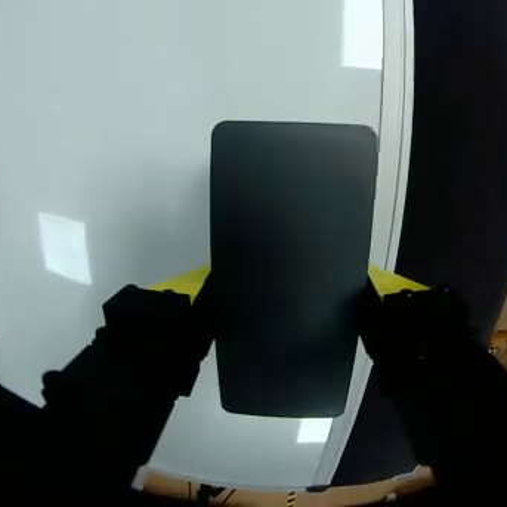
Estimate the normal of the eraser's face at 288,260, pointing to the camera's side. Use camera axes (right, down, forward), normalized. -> (-0.13, 0.32, -0.94)
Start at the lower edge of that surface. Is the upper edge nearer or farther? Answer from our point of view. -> Nearer.
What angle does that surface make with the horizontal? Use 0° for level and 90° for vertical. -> 4°.
